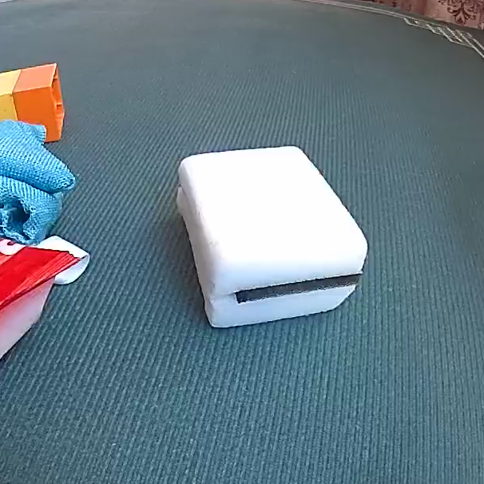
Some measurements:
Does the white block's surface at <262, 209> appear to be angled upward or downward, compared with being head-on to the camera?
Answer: Up
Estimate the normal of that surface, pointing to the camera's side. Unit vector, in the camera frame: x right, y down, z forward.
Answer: x=0.05, y=-0.74, z=-0.67
